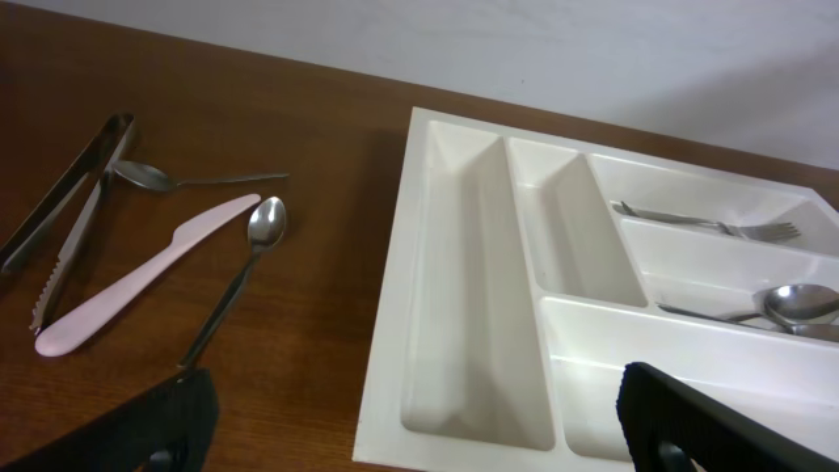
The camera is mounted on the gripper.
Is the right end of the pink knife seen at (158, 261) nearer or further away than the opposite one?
Further away.
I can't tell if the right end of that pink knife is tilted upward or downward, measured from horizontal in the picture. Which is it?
Up.
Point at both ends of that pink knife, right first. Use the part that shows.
(251, 187) and (42, 355)
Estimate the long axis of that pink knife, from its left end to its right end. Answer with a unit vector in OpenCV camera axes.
[0.30, -0.57, 0.77]
